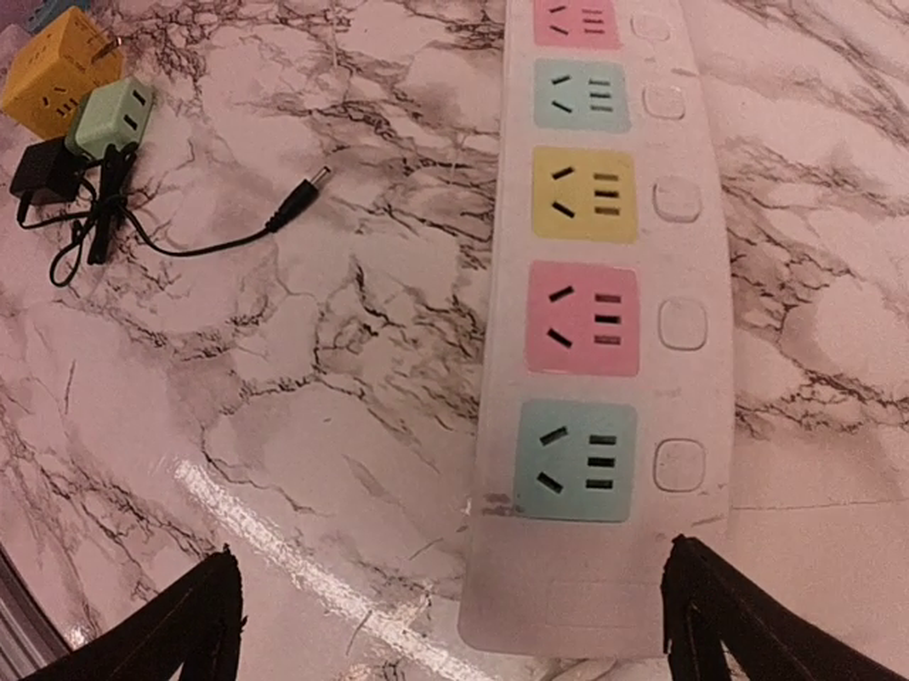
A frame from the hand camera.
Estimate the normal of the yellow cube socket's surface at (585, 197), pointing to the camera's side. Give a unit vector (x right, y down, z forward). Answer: [-0.14, -0.21, -0.97]
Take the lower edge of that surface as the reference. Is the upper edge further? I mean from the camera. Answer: Yes
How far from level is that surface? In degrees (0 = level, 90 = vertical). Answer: 1°
